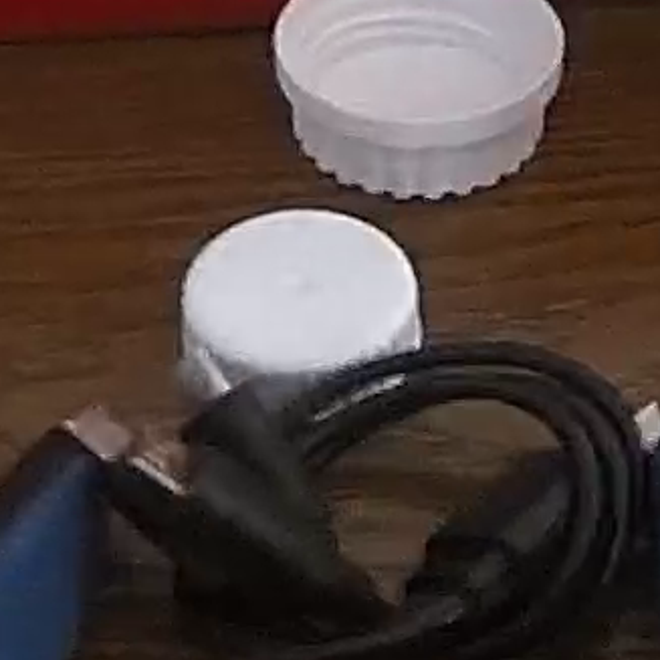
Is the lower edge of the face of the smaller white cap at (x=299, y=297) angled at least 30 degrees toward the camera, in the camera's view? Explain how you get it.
Normal (right, down, forward): [-0.06, -0.69, -0.72]
Result: Yes
